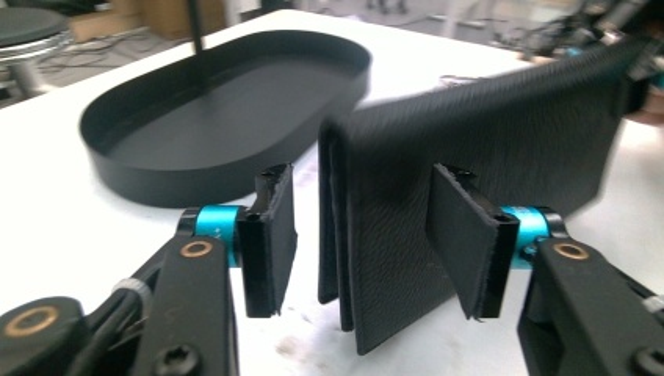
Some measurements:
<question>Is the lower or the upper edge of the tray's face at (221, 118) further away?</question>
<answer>upper</answer>
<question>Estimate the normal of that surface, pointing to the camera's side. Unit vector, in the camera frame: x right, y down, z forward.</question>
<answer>(0.07, -0.75, -0.66)</answer>
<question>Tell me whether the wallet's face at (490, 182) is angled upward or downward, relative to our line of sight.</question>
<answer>down</answer>
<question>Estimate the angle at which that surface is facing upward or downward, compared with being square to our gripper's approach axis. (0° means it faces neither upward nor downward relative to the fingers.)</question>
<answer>down by 6°</answer>
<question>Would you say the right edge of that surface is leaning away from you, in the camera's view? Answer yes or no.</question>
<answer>yes</answer>
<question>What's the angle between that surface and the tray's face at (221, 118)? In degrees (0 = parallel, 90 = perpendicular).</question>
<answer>73°</answer>
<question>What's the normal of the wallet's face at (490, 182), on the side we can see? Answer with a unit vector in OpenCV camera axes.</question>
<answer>(0.46, 0.36, -0.81)</answer>
